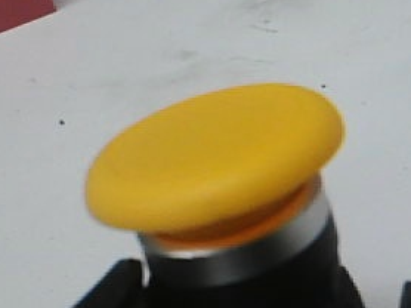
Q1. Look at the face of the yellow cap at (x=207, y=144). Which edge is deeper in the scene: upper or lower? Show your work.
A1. Normal (right, down, forward): [-0.25, -0.86, -0.44]
Result: Upper

